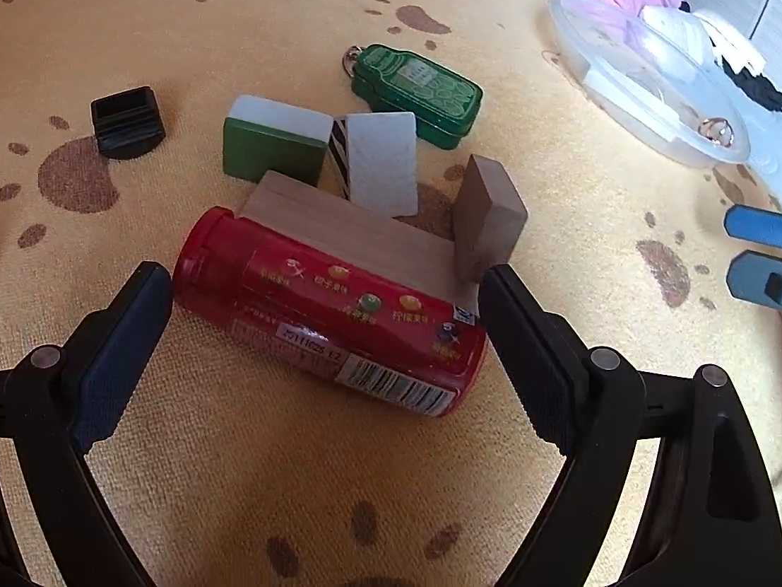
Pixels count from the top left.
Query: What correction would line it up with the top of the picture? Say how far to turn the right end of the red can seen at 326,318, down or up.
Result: turn it up by 25°
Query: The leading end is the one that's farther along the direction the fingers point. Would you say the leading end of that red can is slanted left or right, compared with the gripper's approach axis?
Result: left
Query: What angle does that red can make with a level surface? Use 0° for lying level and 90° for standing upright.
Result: 2°
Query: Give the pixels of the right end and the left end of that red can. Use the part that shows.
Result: 474,378 and 184,243
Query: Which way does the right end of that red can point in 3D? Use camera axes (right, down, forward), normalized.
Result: [0.90, 0.41, 0.12]
